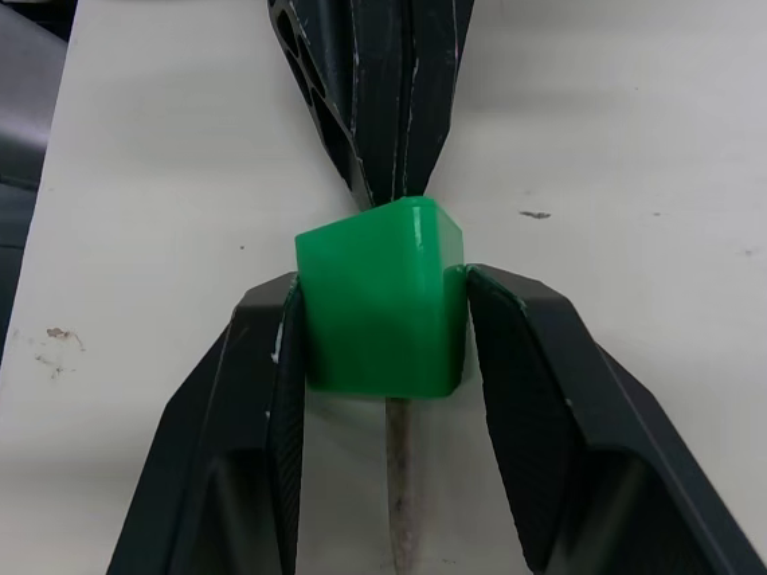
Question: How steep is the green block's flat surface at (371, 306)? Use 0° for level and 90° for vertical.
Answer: 46°.

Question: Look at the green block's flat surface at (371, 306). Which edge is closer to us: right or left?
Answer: Right.

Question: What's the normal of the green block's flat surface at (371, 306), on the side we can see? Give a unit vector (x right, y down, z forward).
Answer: (-0.58, 0.05, -0.82)

